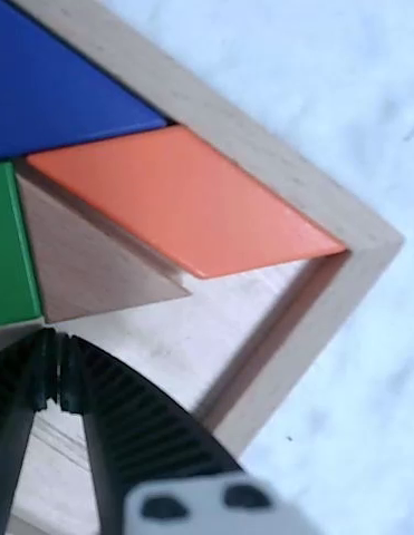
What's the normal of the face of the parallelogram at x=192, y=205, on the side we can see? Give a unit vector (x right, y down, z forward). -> [0.33, 0.16, -0.93]
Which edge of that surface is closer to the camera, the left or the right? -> left
